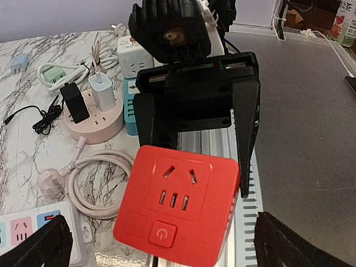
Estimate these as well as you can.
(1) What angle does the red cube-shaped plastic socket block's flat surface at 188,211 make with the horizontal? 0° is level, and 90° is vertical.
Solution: 21 degrees
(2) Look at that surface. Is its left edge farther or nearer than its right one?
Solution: farther
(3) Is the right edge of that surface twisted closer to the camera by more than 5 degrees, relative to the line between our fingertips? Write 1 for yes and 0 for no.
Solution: 1
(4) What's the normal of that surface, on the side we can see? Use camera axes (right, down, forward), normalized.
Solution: x=-0.28, y=-0.41, z=-0.87
